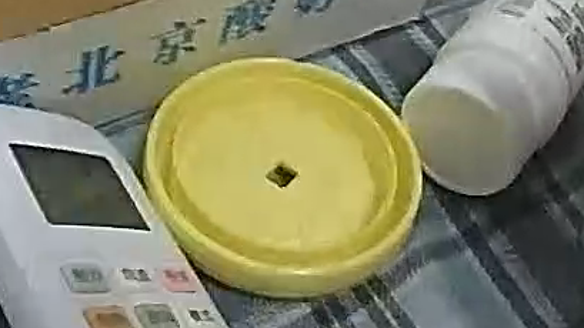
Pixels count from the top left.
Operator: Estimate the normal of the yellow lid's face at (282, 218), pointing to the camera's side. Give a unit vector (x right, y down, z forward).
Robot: [0.16, -0.58, -0.80]
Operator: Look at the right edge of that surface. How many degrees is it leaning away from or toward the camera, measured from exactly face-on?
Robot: away from the camera by 11 deg
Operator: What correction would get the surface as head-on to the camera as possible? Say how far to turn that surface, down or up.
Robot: turn it down by 32 deg
